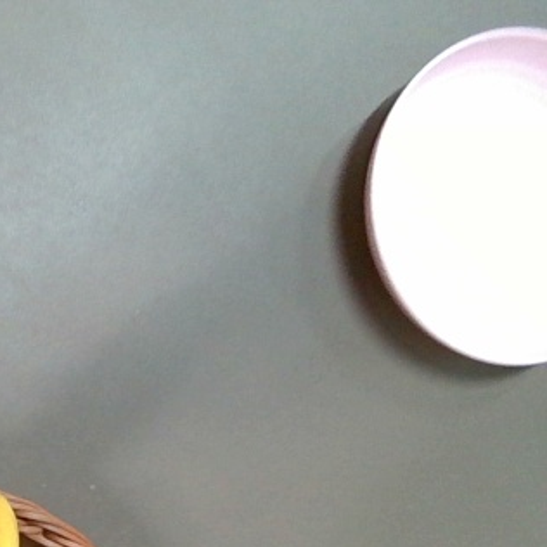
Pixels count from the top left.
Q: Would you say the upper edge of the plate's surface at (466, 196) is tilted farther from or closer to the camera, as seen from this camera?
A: Farther from the camera.
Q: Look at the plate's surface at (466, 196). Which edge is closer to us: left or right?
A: The left edge.
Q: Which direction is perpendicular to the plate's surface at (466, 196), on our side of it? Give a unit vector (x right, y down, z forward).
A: [0.52, -0.15, -0.84]
